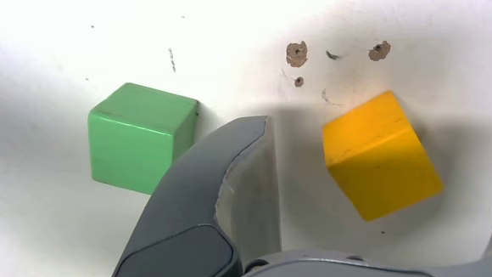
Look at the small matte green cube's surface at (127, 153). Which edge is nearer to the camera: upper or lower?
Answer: The upper edge.
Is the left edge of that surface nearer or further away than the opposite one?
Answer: Further away.
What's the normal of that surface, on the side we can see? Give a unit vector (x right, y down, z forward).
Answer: [-0.12, 0.44, -0.89]
